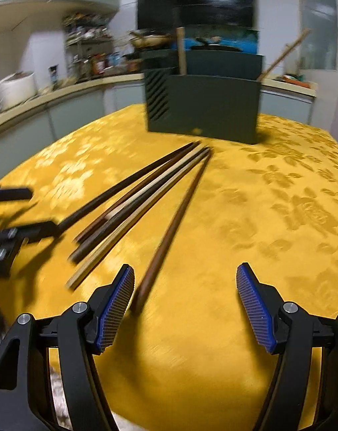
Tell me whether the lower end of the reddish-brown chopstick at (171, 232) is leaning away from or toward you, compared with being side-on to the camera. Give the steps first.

Ends: lower (132, 313); upper (211, 150)
Axis, upper to lower (right, down, forward): [-0.34, 0.63, -0.70]
Result: toward

